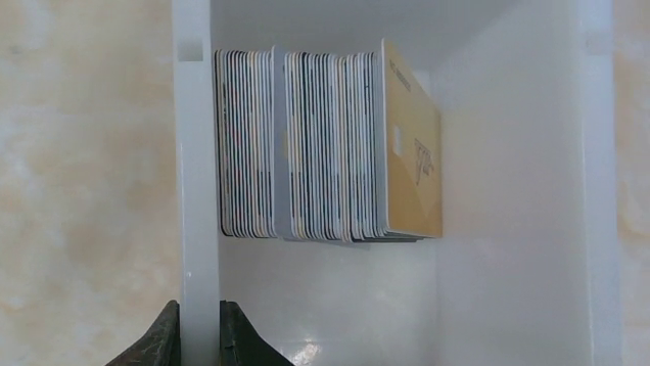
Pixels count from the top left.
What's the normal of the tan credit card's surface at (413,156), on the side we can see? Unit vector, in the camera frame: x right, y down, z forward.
x=0.90, y=-0.09, z=-0.42
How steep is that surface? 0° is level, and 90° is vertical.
50 degrees.
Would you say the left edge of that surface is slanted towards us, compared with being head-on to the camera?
Yes.
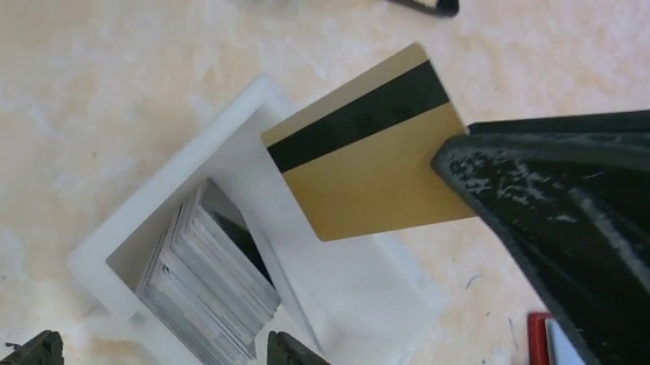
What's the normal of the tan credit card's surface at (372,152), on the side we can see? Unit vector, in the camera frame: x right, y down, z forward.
x=-0.63, y=0.45, z=-0.63
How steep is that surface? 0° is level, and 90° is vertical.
88 degrees.
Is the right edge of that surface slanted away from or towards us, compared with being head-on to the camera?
Towards us.
